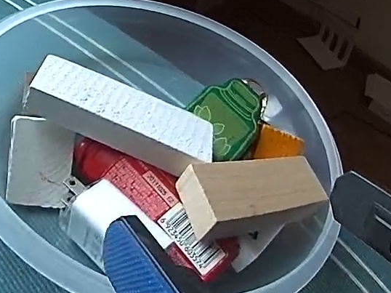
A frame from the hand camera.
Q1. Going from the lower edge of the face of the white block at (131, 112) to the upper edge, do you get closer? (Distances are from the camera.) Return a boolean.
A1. false

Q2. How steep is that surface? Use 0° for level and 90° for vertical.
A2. 7 degrees

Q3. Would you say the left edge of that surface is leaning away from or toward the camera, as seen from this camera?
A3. toward

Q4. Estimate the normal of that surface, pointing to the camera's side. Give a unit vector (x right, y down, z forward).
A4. [0.45, -0.64, -0.62]

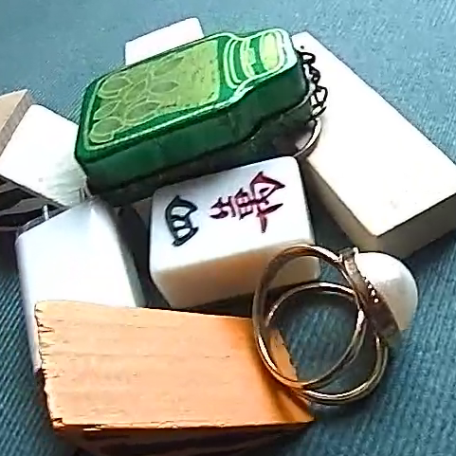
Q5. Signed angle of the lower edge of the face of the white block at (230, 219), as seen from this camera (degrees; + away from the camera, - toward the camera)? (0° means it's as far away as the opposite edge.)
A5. -41

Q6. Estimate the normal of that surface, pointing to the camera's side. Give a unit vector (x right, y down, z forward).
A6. [-0.29, -0.61, -0.74]

